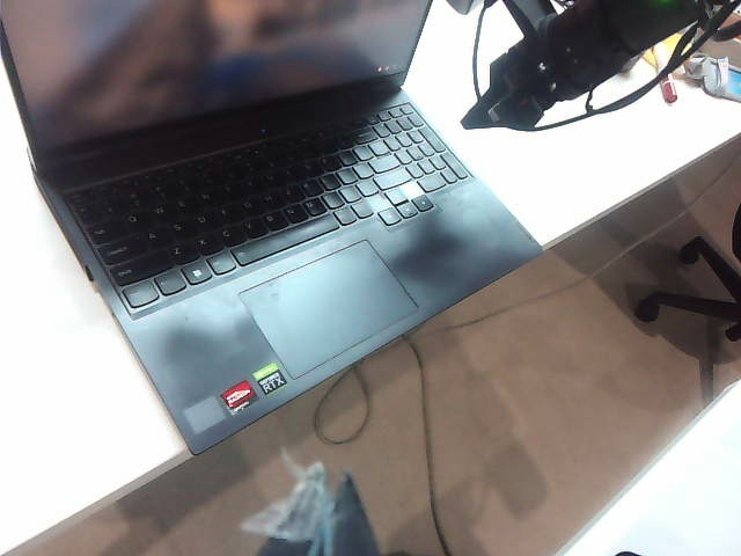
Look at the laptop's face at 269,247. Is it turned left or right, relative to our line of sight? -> right
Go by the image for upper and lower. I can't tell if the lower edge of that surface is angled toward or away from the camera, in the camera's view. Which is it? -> toward
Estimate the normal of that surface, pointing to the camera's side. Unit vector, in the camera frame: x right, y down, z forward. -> x=0.31, y=-0.52, z=-0.80
